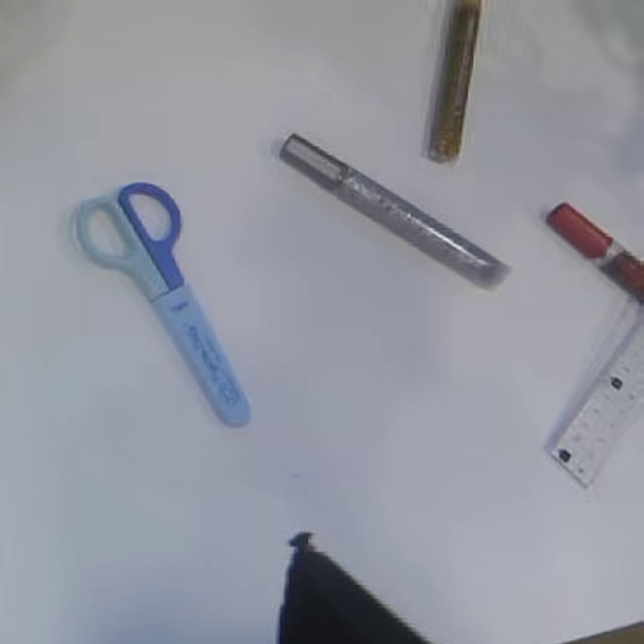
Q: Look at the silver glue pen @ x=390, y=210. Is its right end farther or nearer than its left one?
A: Farther
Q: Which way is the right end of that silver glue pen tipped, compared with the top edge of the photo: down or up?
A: Down
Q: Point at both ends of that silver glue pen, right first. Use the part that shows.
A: x=501, y=280 and x=284, y=143
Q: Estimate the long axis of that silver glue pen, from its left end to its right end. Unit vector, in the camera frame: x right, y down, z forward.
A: x=0.81, y=0.52, z=0.26
